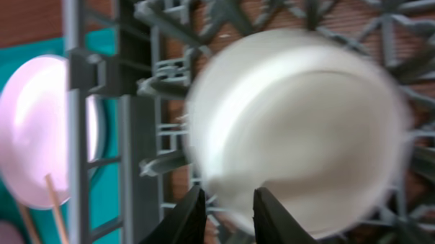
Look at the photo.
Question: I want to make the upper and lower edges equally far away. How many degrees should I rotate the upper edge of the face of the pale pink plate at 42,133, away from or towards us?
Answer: turn it 3° away from us

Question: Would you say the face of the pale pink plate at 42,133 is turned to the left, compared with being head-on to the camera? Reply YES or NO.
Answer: YES

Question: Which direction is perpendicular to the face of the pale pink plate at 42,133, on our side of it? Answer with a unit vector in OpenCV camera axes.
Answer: (-0.35, 0.01, -0.94)

